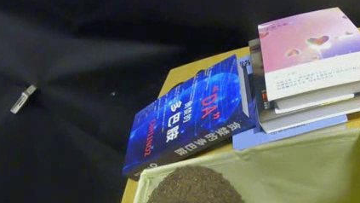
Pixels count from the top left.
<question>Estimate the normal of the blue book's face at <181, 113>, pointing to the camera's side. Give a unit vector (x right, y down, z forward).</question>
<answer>x=-0.68, y=-0.56, z=-0.46</answer>
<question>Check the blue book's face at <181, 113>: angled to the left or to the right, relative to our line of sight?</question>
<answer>to the left</answer>
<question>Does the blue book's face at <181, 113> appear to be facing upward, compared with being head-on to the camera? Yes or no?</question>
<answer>yes</answer>
